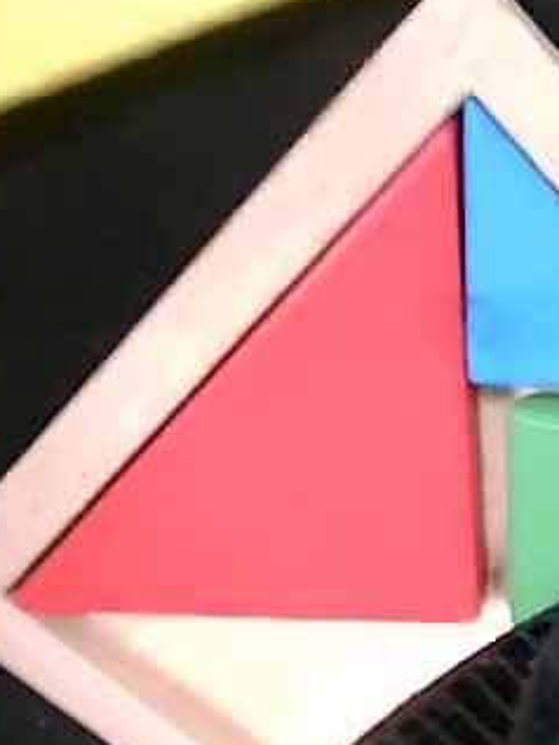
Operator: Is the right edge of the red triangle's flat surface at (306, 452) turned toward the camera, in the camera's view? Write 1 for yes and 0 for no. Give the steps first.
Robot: Normal (right, down, forward): x=-0.33, y=0.34, z=-0.88
Result: 1
